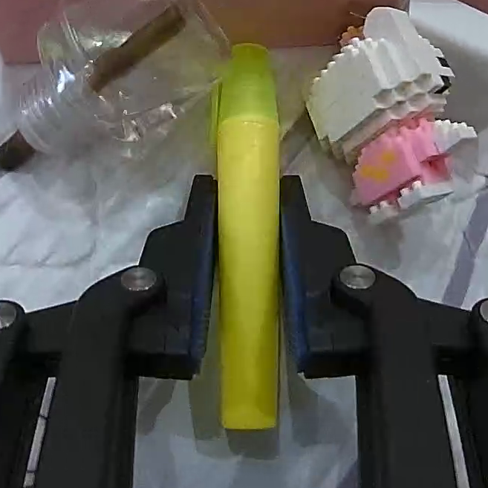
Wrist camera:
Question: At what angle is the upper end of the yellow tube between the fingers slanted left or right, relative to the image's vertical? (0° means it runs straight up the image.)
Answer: 1 degree left

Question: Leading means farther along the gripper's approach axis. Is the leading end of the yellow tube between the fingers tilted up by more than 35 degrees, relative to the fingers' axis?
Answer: yep

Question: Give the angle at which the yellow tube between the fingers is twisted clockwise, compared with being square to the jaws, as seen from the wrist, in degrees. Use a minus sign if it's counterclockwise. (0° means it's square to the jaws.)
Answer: -1

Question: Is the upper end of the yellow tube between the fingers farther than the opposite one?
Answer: yep

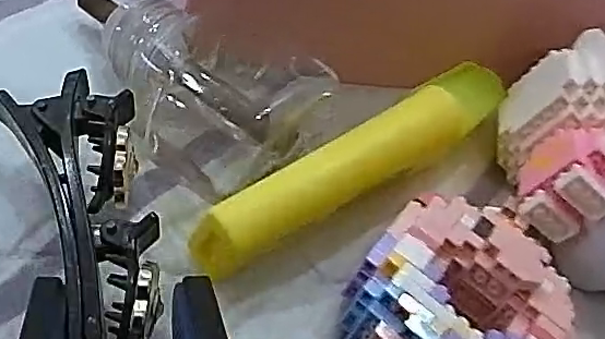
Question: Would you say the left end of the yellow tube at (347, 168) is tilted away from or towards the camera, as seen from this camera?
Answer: towards

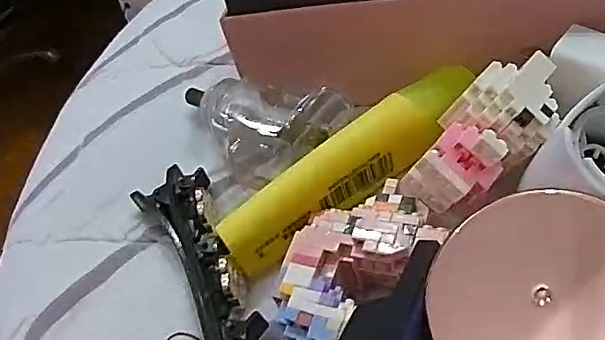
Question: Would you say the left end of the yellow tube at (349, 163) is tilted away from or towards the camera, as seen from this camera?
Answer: towards

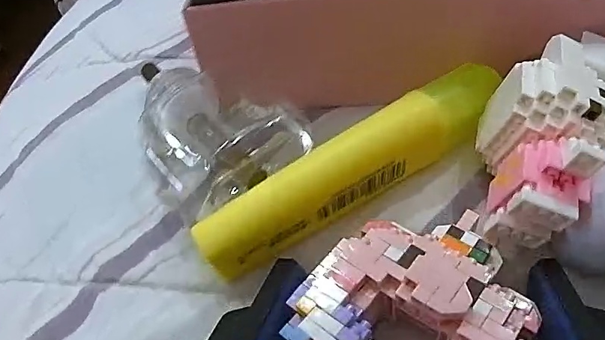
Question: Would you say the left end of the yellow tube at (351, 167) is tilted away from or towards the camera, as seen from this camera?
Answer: towards

